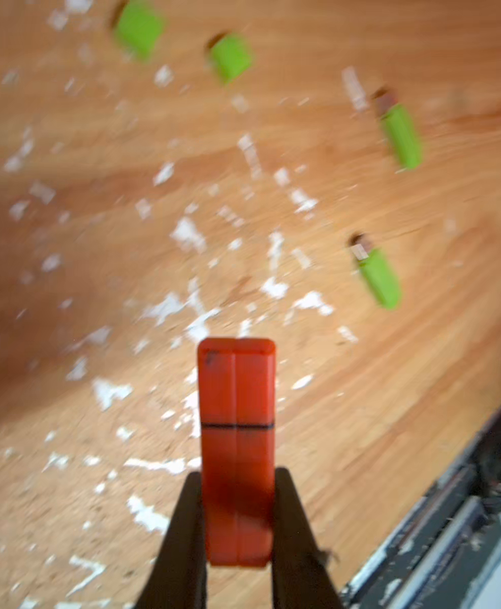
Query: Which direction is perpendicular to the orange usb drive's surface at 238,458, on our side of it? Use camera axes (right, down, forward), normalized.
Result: [0.03, 0.17, -0.99]
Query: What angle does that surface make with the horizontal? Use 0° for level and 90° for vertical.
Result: 31 degrees.
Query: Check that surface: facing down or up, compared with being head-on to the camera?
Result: Down.
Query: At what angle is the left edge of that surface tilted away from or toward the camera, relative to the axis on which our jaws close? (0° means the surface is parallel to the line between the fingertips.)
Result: 0 degrees.
